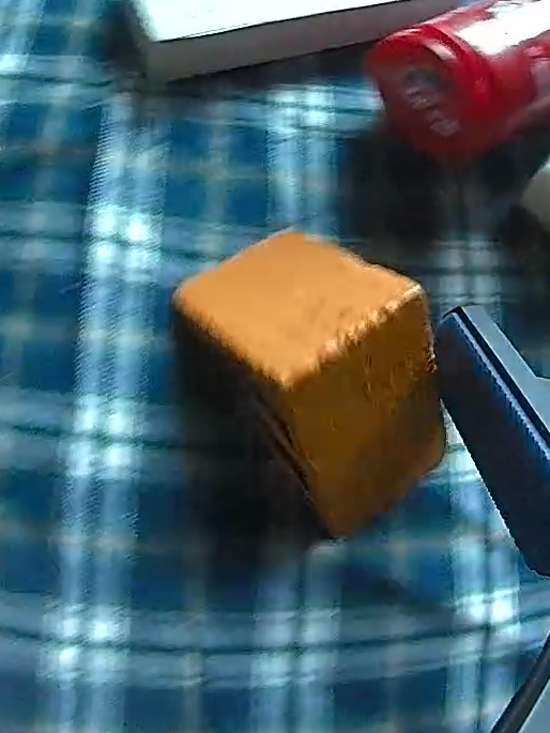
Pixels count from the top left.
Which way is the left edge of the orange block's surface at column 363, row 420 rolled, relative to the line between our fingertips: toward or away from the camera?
toward
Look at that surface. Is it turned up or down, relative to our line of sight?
down
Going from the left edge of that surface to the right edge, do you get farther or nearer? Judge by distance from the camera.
farther
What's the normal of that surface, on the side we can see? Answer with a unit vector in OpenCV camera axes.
x=0.51, y=0.36, z=-0.78
